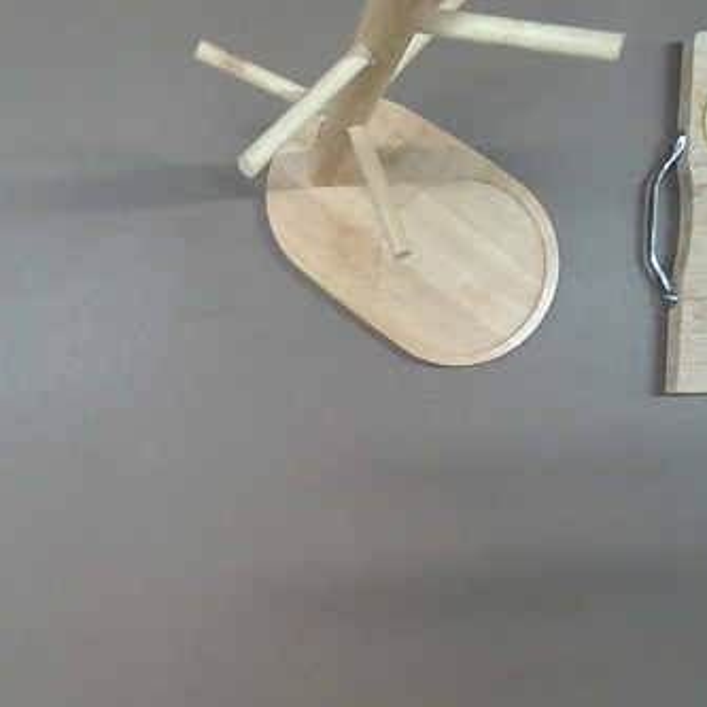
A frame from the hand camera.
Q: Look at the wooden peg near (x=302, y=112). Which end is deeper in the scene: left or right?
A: the right end
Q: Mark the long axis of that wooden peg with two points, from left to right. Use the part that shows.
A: (x=241, y=170) and (x=367, y=49)
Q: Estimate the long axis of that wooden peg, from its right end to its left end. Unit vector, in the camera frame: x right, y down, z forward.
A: x=-0.60, y=0.66, z=-0.45
